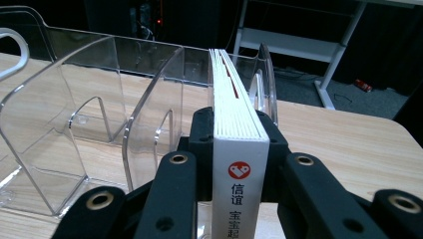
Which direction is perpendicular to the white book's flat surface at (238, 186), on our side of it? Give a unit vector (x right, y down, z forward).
x=0.02, y=0.38, z=-0.92
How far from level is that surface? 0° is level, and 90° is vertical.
73 degrees
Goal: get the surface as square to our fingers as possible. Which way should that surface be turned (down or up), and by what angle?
Turn it 4 degrees up
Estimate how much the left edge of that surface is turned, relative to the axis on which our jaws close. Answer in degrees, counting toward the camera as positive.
1
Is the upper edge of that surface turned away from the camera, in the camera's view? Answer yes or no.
No
